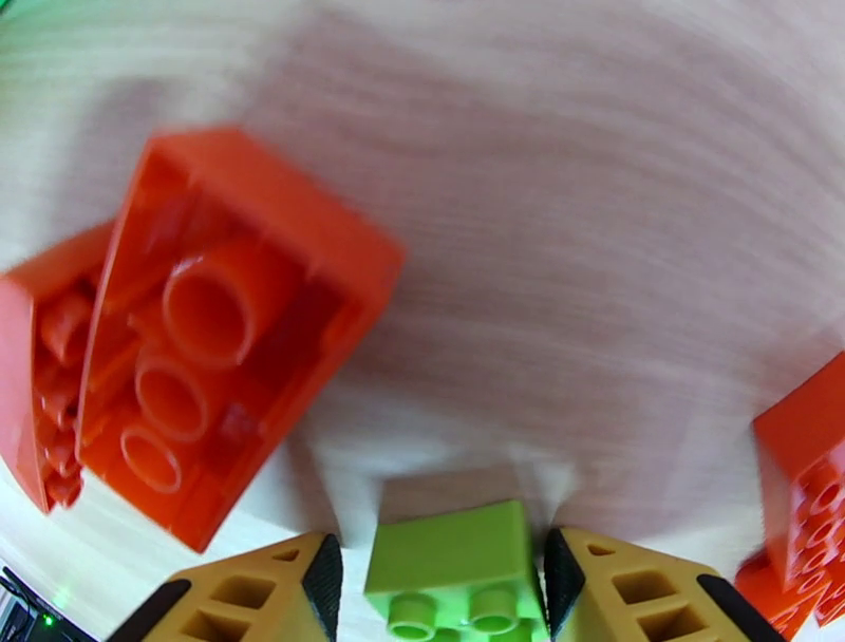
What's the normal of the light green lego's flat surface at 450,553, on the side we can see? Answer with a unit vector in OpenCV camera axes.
x=-0.36, y=-0.83, z=-0.42
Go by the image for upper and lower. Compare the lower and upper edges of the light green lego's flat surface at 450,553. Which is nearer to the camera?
Lower.
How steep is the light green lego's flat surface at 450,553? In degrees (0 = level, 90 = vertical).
86°.
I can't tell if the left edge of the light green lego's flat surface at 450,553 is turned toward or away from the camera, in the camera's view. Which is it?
Away.
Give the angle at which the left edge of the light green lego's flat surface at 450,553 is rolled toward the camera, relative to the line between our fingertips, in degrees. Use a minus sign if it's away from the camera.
-20
